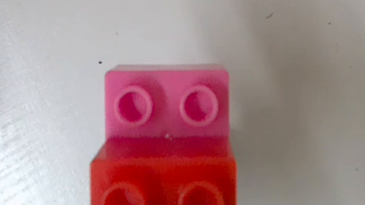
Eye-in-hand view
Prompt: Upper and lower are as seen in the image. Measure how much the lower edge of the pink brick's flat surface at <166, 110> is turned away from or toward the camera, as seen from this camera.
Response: away by 7 deg

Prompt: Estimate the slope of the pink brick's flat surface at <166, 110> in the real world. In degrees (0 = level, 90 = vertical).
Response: 5 deg

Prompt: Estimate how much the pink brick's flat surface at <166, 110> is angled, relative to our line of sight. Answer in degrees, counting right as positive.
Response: -6

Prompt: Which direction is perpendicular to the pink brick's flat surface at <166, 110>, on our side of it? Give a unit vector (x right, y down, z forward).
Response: x=-0.06, y=0.11, z=-0.99

